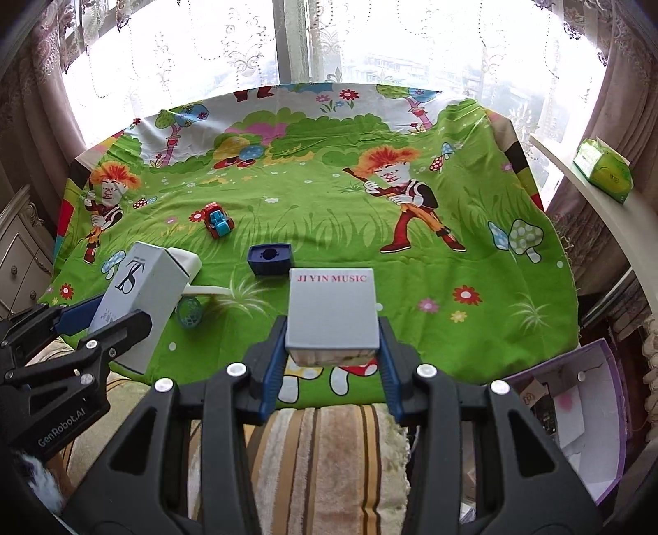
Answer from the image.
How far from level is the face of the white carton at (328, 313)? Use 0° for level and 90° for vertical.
12°.
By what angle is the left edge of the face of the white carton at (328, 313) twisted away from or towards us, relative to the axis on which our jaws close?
Towards by 4°.
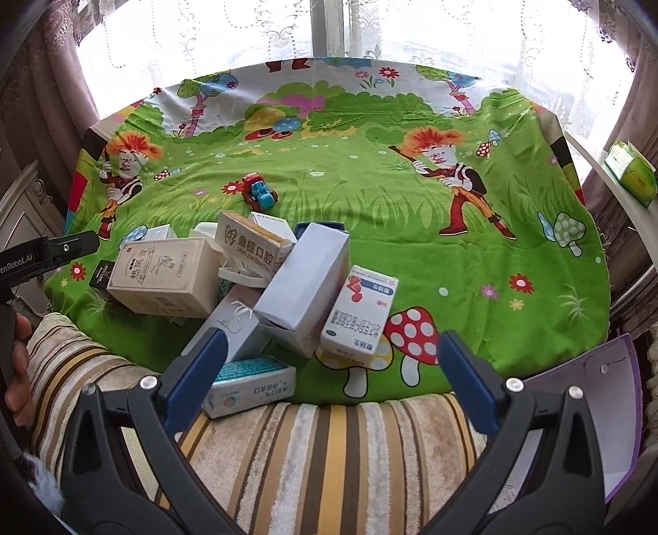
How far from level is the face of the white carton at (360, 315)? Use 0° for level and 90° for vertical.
1°.
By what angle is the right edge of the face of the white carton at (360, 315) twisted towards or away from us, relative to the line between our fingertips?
Towards by 1°.
